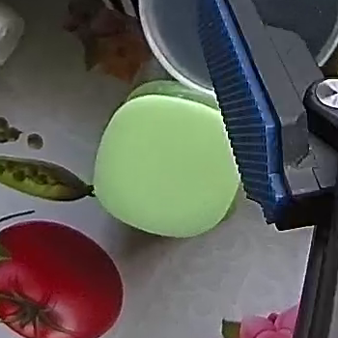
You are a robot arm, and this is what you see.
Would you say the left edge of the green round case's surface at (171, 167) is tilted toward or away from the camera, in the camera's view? Away.
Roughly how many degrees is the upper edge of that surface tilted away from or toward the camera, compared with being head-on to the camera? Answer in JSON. {"direction": "toward", "degrees": 10}
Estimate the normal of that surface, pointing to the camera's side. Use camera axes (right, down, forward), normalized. x=-0.17, y=0.17, z=-0.97
